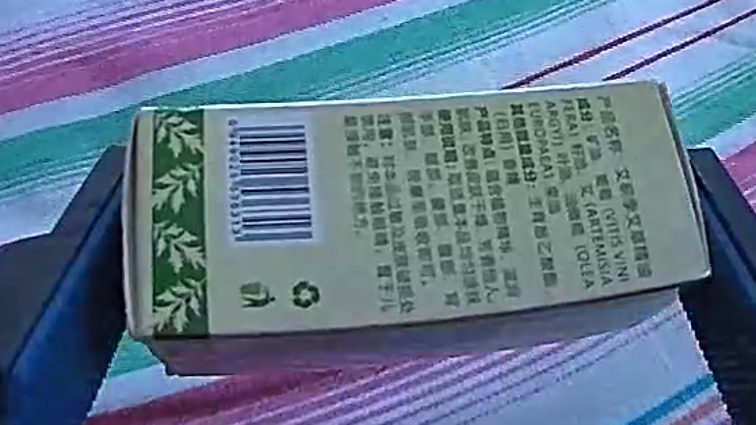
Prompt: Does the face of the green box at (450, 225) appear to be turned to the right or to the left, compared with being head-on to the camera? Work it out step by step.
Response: Normal (right, down, forward): [0.11, -0.36, -0.93]
Result: right

